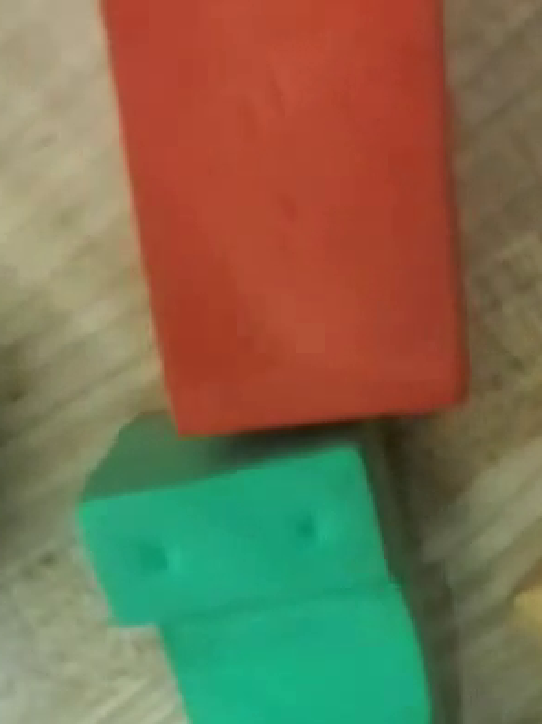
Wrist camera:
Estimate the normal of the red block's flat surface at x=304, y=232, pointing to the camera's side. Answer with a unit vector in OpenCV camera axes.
x=-0.17, y=0.27, z=-0.95
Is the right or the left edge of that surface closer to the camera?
the right edge
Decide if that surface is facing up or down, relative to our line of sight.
down
